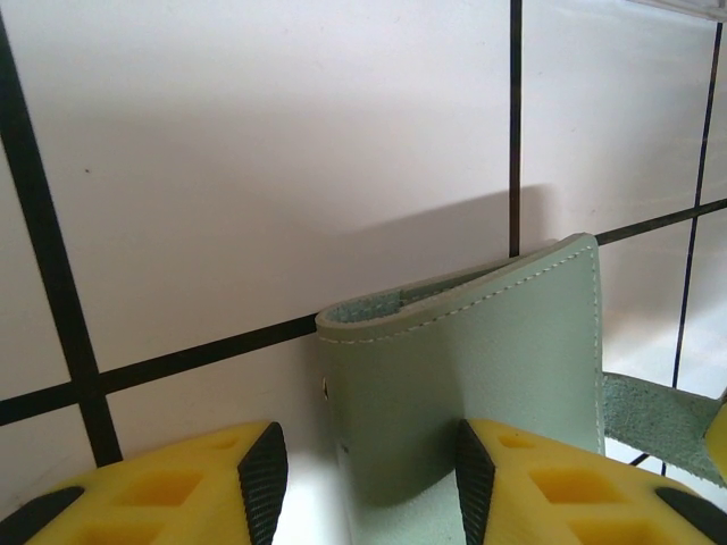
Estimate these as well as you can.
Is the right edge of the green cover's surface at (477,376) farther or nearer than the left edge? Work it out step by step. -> Normal (right, down, forward): x=0.46, y=0.17, z=-0.87
Result: farther
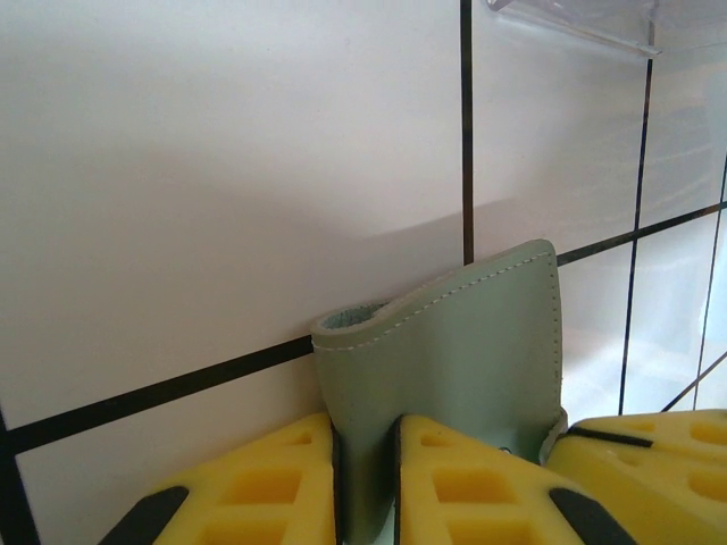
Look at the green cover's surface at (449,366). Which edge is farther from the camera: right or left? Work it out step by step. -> Normal (right, down, forward): x=0.58, y=0.14, z=-0.80
Result: the right edge
